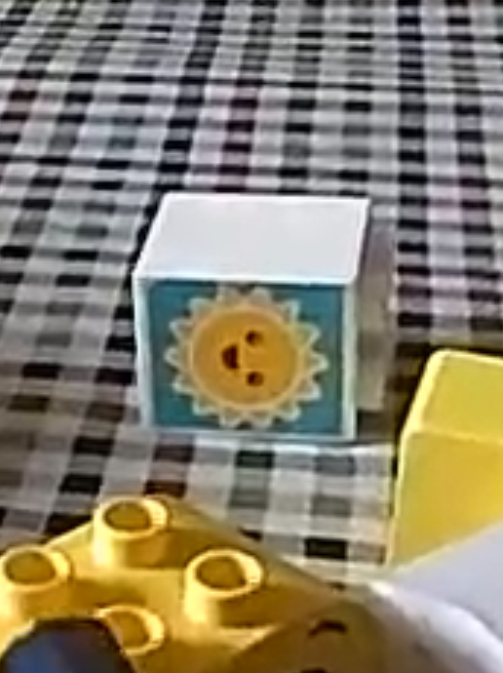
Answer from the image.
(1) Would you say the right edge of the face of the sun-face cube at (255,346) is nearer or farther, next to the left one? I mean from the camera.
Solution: Nearer
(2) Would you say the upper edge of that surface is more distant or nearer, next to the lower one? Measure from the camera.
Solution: Nearer
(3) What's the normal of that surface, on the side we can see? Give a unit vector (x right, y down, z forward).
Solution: x=-0.15, y=0.45, z=-0.88
